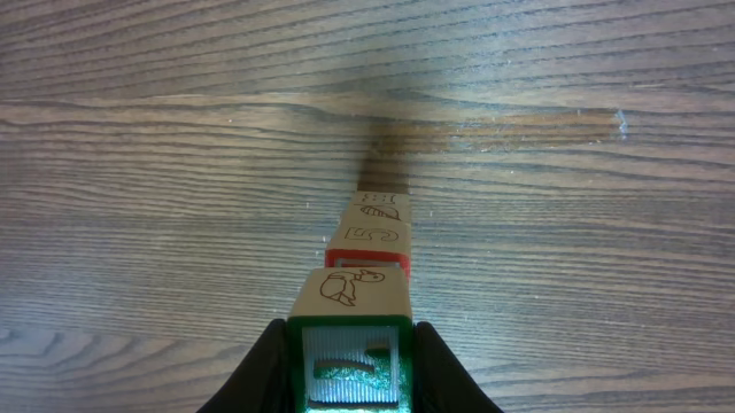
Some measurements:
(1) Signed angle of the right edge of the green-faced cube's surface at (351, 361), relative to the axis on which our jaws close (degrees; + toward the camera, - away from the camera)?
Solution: -1
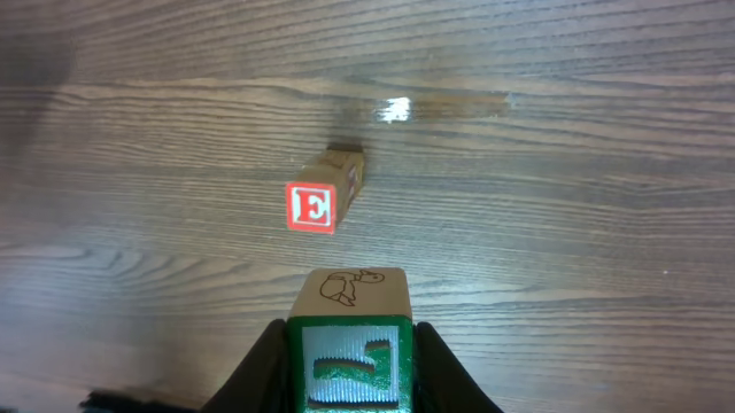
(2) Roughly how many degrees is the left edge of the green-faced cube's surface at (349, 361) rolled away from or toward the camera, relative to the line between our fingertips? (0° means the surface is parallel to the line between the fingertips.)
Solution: Toward the camera by 1°
